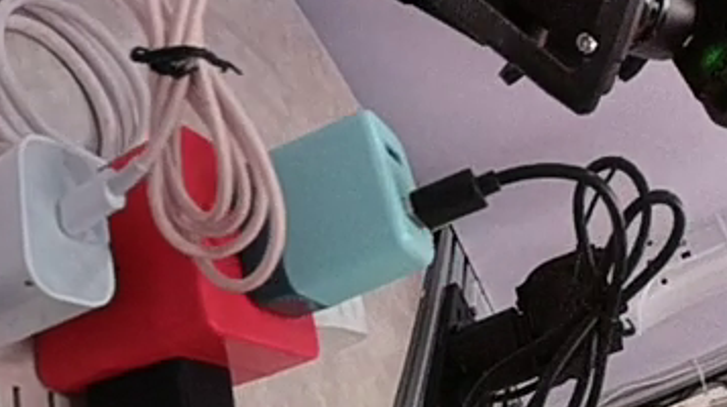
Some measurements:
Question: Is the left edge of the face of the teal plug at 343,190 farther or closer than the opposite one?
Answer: farther

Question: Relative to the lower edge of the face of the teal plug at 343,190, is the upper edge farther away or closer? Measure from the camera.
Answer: farther away

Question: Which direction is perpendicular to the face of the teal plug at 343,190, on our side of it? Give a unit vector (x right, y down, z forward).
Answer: [-0.33, -0.24, -0.91]

